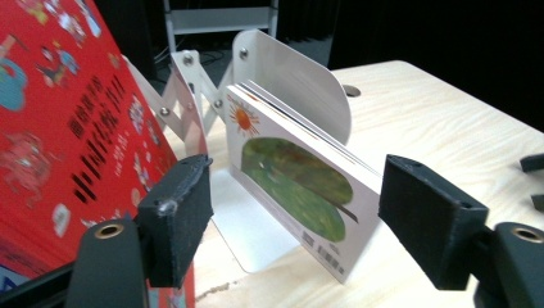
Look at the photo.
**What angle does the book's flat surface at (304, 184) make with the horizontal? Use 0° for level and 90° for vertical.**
88°

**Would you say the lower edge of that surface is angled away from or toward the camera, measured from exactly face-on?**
Away

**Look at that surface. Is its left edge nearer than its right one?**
Nope

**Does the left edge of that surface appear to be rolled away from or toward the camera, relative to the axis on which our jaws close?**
Away

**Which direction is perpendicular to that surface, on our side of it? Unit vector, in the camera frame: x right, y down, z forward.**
(-0.72, 0.44, -0.53)

